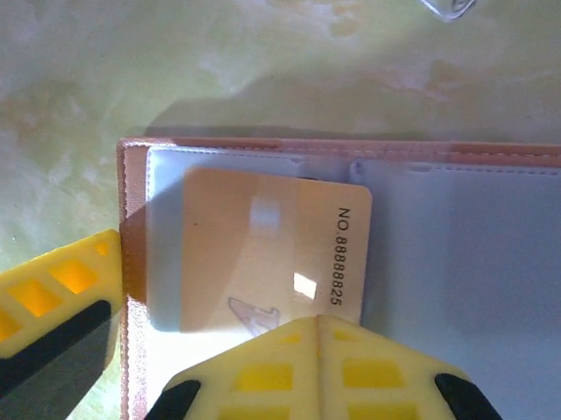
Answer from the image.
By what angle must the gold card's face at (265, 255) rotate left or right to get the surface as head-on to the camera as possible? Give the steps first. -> Normal (right, down, forward): [-0.39, 0.15, -0.91]
Result: turn it 26 deg right
